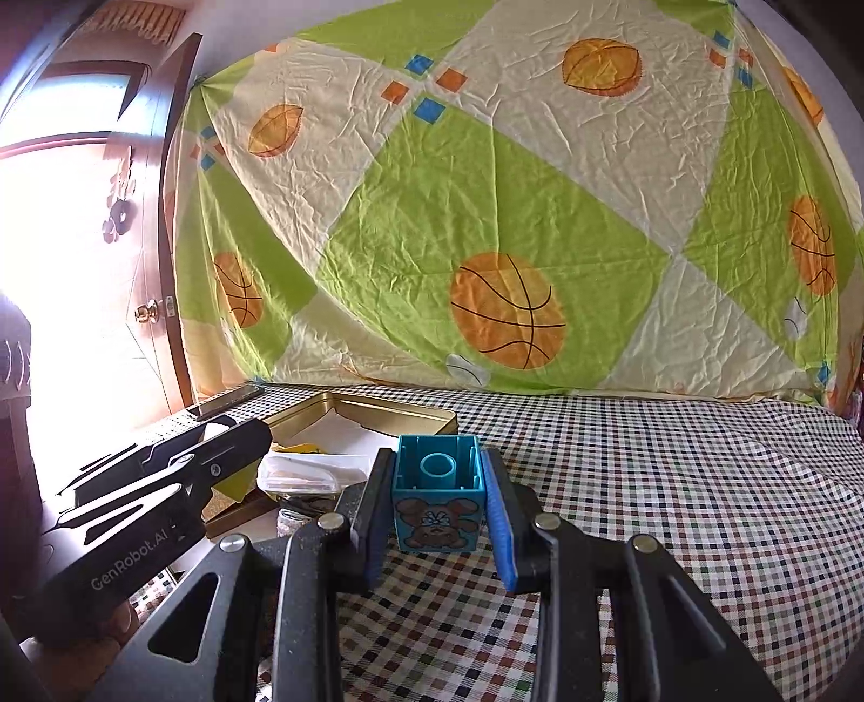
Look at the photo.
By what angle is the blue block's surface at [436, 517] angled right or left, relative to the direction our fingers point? Left by 2 deg
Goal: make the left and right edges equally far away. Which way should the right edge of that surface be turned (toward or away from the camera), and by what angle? Turn it away from the camera by 3 deg
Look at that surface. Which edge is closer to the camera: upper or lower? Upper
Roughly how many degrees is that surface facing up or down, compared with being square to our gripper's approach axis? Down by 9 deg
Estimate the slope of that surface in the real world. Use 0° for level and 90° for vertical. 83 deg
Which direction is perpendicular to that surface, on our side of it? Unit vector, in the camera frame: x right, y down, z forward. [-0.05, 0.35, -0.94]
